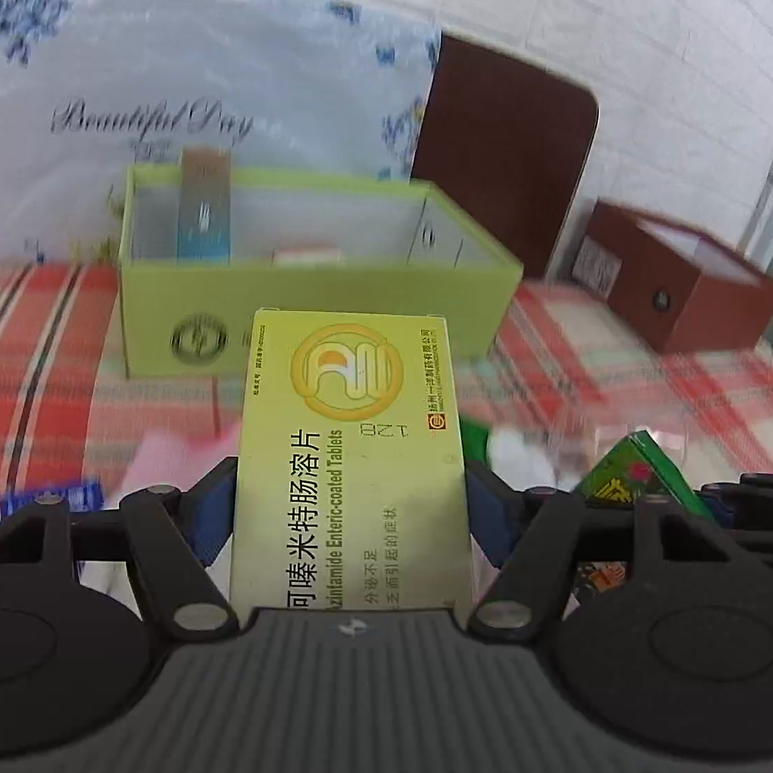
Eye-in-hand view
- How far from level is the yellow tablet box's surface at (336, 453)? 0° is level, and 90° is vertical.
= 24 degrees.
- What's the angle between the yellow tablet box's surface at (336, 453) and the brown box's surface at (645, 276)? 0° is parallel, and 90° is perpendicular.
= 74 degrees.
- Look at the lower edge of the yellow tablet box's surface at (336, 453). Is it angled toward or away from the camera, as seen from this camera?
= Toward the camera.
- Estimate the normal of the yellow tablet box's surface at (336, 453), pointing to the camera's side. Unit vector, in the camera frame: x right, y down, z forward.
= (0.10, -0.45, -0.89)
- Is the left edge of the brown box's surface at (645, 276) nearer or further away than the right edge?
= Further away.
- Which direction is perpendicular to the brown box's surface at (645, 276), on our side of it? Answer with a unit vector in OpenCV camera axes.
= (-0.90, 0.06, -0.43)
